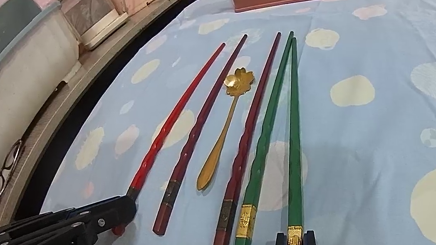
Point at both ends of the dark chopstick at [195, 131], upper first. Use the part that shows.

[246, 34] and [157, 234]

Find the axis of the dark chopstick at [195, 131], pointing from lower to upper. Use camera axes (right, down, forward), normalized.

[0.30, -0.73, 0.61]

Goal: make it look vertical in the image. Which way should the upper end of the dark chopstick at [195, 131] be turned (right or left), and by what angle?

turn it left by 24°

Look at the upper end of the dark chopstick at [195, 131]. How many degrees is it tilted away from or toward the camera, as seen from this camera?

away by 41°

